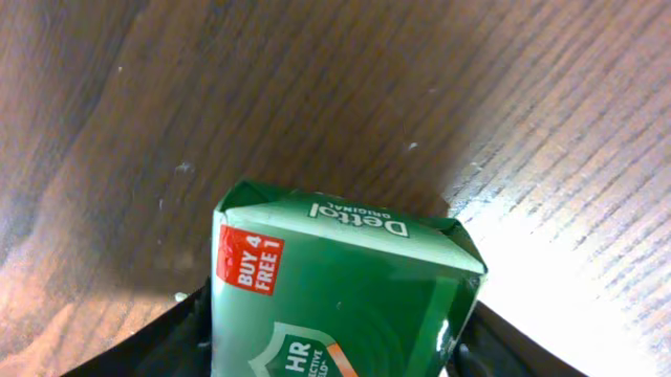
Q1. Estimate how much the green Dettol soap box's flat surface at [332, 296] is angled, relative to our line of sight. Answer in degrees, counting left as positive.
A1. 2

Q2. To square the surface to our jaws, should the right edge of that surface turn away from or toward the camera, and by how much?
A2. Turn it 1° away from the camera

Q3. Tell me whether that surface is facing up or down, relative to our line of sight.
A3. Down

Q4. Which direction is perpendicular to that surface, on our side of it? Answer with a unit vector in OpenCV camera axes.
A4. x=-0.02, y=0.24, z=-0.97

